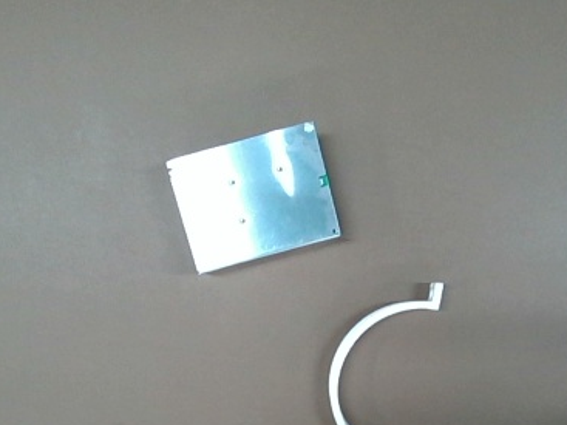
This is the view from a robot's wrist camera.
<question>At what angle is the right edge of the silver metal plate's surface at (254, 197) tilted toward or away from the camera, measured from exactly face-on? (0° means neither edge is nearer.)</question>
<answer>3° toward the camera</answer>
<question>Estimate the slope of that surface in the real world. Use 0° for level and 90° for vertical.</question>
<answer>1°</answer>
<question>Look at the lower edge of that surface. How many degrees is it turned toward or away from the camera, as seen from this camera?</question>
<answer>5° toward the camera</answer>
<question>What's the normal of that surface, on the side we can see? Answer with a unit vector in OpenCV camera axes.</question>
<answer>x=0.00, y=-0.06, z=-1.00</answer>
